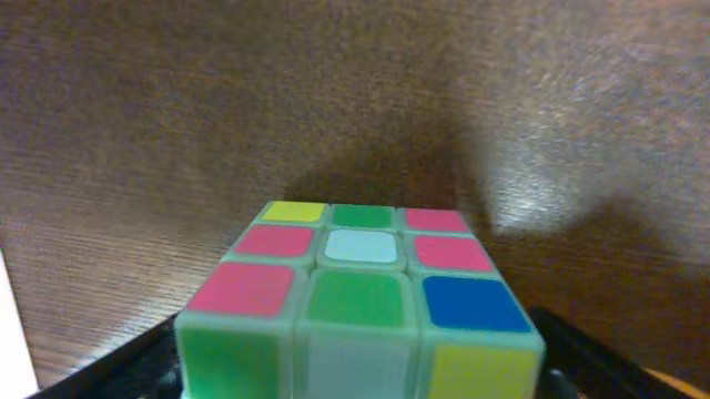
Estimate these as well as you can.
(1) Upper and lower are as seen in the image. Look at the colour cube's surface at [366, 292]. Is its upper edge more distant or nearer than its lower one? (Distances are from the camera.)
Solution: More distant
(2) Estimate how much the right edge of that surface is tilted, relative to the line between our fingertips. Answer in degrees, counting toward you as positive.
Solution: -2
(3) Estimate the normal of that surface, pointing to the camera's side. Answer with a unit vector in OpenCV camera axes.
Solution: x=0.05, y=-0.93, z=-0.36
